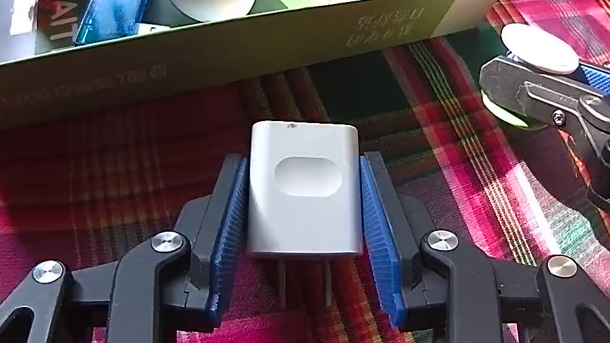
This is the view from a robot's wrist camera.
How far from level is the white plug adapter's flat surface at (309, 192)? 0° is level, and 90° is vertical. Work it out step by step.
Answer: Normal (right, down, forward): [0.12, -0.30, -0.95]
Up: [0.19, -0.38, -0.91]
Result: 6 degrees
